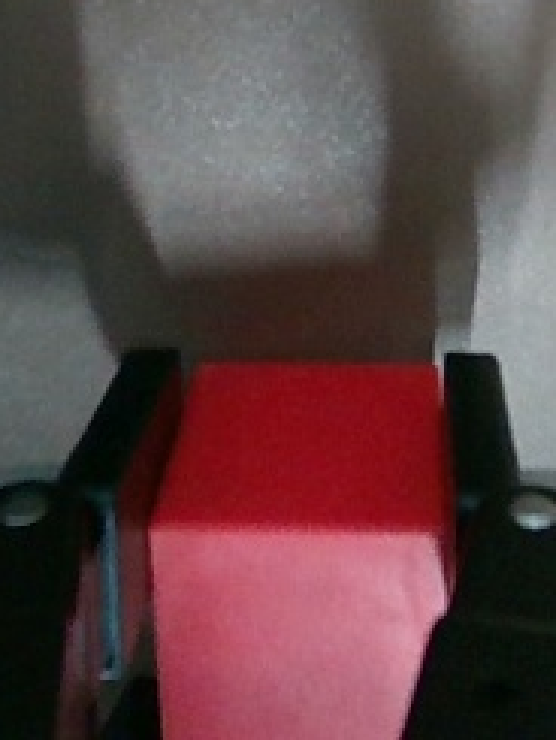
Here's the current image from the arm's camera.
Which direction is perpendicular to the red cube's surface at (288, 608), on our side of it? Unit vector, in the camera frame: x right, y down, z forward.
x=-0.09, y=0.51, z=-0.86
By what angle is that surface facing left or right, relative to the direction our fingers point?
Left by 1°.
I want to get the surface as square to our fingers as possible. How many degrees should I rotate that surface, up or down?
Turn it up by 9°.
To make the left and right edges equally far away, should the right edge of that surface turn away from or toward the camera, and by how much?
Turn it away from the camera by 6°.
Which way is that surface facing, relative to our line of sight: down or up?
Down.
